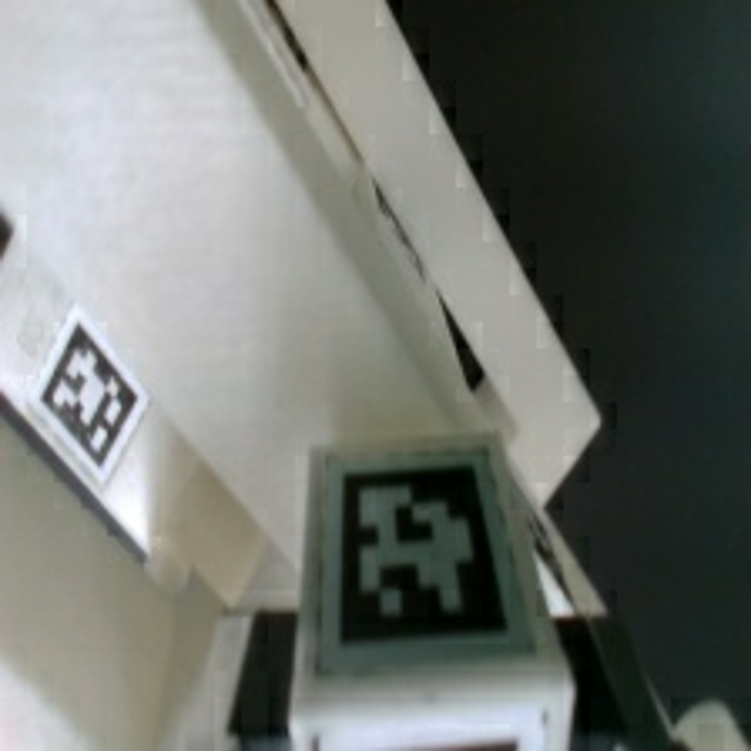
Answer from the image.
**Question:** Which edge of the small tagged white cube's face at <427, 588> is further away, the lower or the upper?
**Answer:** Upper

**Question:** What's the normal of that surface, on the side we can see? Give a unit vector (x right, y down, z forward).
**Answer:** (-0.01, -0.86, -0.51)

